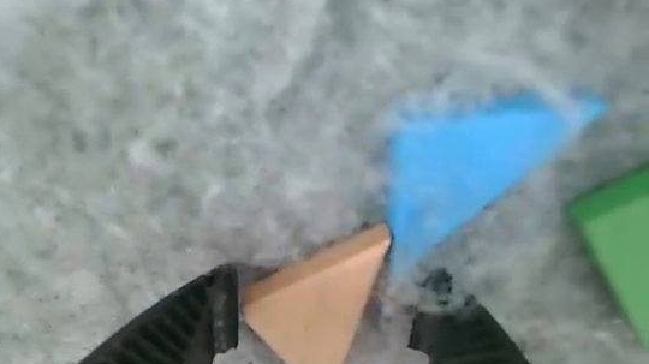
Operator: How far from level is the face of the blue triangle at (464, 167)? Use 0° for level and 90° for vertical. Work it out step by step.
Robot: Normal (right, down, forward): (-0.15, 0.49, -0.86)
Up: (-0.01, 0.45, -0.89)
Result: 9 deg
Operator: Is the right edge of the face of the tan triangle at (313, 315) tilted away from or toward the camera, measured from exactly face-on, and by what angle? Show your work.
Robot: Normal (right, down, forward): (-0.05, 0.41, -0.91)
Result: 5 deg toward the camera
